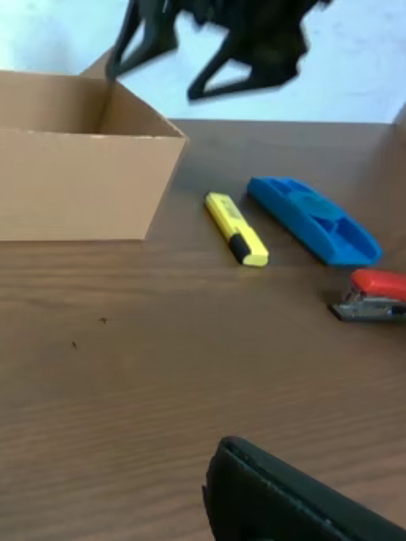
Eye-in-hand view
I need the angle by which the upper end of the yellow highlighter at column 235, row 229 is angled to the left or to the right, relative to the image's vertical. 33° left
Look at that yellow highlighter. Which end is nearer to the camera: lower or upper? lower
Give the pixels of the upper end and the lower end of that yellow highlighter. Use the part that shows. column 212, row 192 and column 260, row 267
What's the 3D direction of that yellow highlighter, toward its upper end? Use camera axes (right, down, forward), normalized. [-0.28, -0.61, 0.74]
